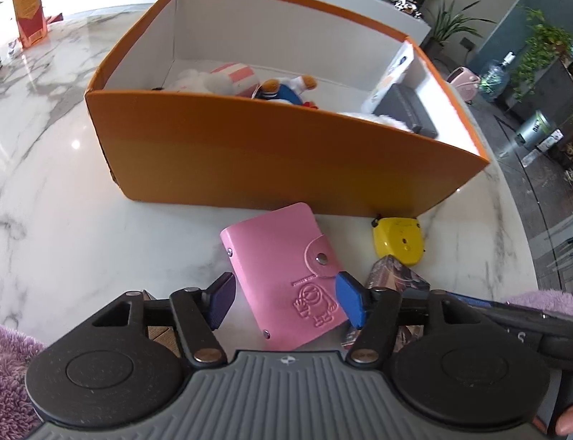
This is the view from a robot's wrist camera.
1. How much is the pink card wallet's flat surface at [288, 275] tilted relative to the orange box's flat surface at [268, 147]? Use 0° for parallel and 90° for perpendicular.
88°.
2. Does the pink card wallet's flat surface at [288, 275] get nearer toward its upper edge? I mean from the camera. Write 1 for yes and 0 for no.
0
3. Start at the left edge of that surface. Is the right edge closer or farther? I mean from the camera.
Farther.
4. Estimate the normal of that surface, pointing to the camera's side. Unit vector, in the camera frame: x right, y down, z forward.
[0.21, -0.40, -0.89]
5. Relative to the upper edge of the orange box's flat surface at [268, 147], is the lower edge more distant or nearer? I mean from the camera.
More distant.
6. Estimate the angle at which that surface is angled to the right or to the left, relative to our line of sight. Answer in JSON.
{"direction": "right", "degrees": 3}
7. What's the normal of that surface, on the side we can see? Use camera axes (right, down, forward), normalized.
[0.07, 0.91, -0.42]
